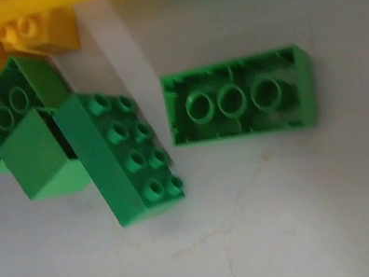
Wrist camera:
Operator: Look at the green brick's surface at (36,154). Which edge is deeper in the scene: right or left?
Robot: left
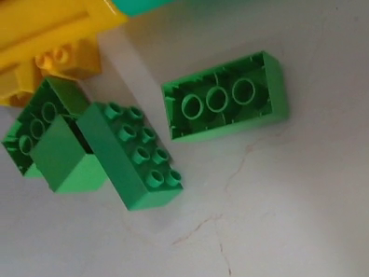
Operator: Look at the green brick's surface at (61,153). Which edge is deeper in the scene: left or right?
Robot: left
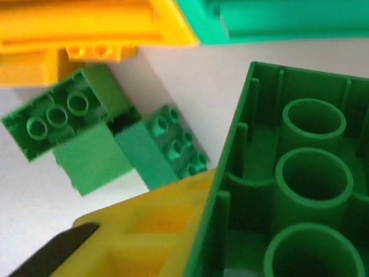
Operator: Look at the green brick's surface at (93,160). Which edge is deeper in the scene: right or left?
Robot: left
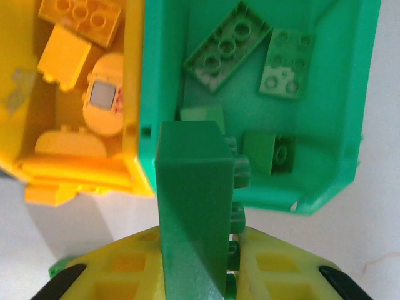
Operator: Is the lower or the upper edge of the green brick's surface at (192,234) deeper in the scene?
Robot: lower
